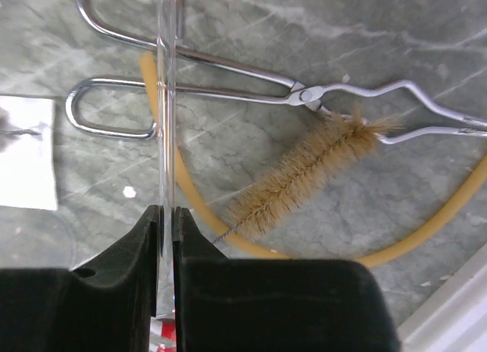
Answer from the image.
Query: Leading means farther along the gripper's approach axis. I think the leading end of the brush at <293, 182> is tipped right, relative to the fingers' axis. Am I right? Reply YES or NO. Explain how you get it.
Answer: Ends: right <381, 108>; left <217, 245>
Axis, left to right (right, down, forward): (0.74, -0.66, -0.09)
Fingers: (-0.12, -0.77, 0.63)
Result: YES
